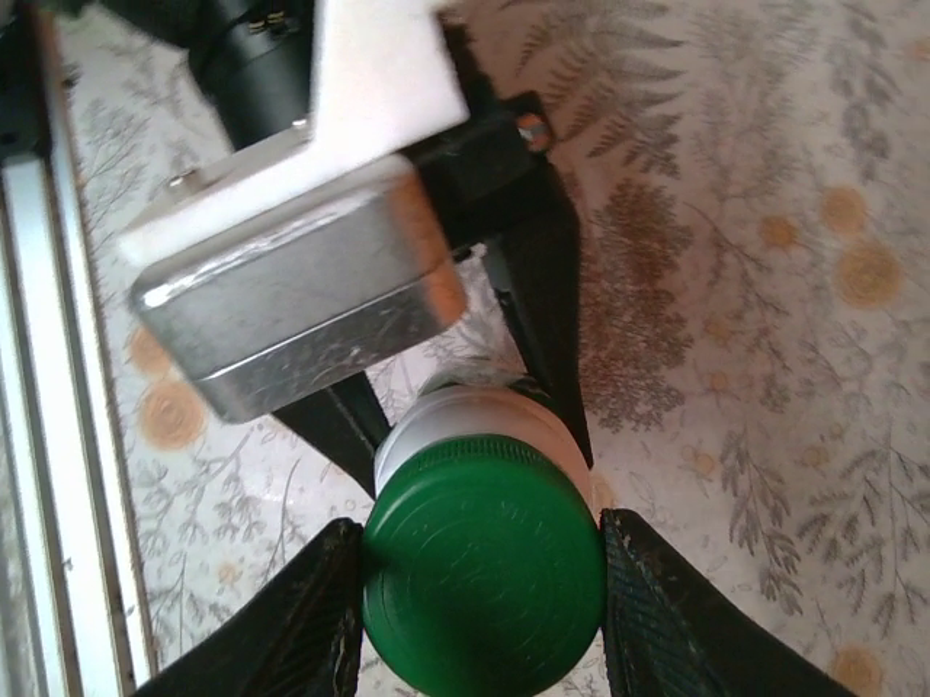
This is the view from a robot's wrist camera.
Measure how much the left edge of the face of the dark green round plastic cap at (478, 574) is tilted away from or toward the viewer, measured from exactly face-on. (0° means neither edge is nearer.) Away from the viewer by 1 deg
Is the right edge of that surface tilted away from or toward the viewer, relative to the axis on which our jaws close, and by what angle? Toward the viewer by 1 deg
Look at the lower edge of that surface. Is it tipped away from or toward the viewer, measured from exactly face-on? Away from the viewer
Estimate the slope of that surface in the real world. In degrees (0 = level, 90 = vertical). 9 deg
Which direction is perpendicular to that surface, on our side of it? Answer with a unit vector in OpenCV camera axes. [-0.04, 0.08, -1.00]
